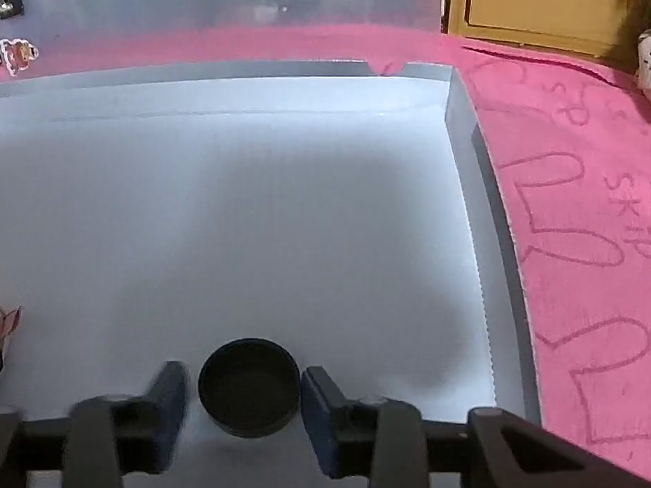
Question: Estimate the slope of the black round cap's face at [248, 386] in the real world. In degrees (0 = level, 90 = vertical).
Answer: 41°

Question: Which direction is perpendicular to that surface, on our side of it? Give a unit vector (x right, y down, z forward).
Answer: (0.12, 0.02, -0.99)

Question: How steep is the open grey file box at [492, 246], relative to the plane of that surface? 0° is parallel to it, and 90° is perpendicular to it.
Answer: 40°

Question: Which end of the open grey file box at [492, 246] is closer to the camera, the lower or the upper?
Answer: Lower

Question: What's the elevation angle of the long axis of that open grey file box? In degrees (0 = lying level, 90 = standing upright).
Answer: 0°

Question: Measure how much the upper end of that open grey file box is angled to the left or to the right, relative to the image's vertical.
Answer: 11° left

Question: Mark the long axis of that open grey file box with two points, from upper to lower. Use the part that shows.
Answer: [447, 69] and [518, 426]

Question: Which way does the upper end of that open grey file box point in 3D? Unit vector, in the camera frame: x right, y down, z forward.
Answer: (0.04, -0.76, 0.64)

